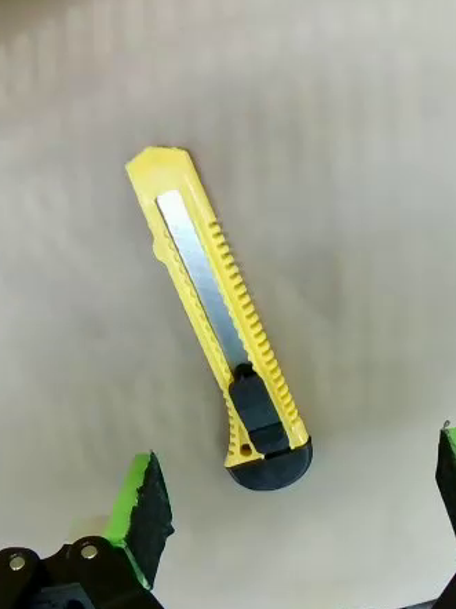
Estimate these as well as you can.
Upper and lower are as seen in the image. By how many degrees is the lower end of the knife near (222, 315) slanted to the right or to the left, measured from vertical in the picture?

right by 22°

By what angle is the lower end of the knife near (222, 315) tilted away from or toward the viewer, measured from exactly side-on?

away by 15°

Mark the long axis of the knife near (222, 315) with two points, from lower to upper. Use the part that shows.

(293, 483) and (154, 145)

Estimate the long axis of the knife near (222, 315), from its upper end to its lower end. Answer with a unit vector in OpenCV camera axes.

x=0.37, y=0.90, z=0.22

